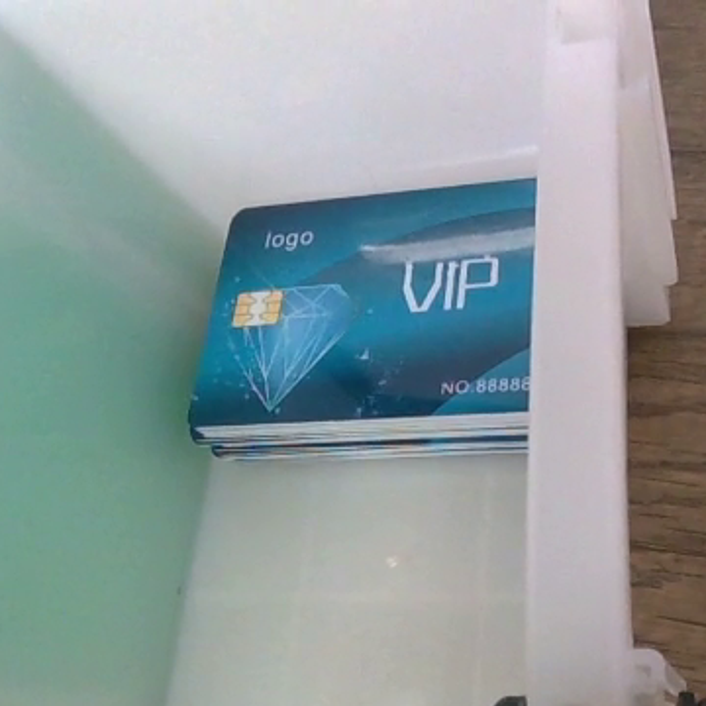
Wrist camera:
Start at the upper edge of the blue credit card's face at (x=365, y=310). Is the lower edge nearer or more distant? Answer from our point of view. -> nearer
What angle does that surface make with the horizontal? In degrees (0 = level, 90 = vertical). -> 3 degrees
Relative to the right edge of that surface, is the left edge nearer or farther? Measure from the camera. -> farther
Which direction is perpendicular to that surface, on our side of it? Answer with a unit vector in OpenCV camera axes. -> (-0.47, -0.39, -0.79)
